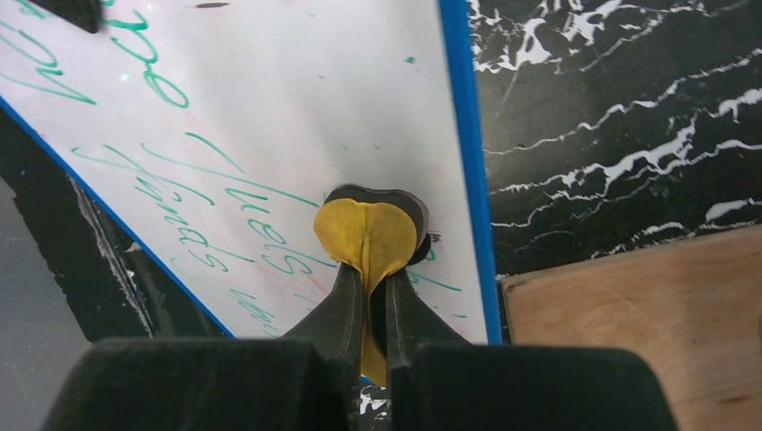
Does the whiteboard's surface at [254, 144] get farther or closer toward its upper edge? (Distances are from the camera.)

Closer

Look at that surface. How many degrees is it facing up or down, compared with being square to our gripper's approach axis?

Up by 1 degree

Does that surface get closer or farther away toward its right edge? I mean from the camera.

Closer

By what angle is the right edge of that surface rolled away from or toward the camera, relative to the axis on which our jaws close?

Toward by 19 degrees

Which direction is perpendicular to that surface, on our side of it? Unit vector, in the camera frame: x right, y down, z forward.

(-0.32, 0.70, -0.64)

